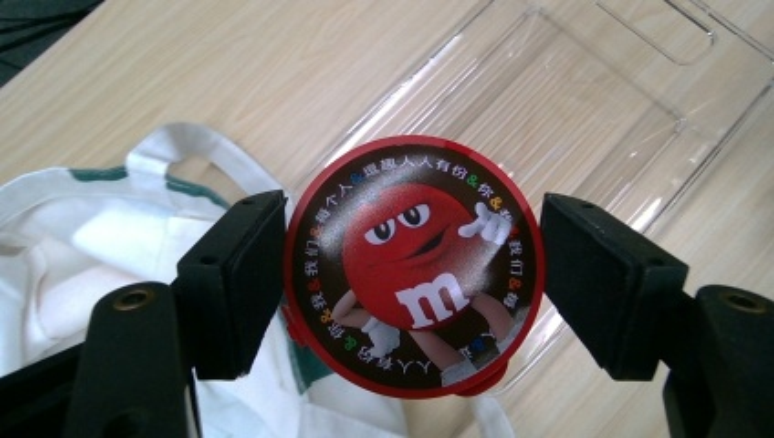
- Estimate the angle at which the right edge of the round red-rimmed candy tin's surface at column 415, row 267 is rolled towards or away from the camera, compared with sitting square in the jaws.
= towards by 1°
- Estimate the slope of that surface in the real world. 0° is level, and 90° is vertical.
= 7°
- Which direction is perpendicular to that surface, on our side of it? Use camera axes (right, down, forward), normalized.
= [-0.01, -0.06, -1.00]
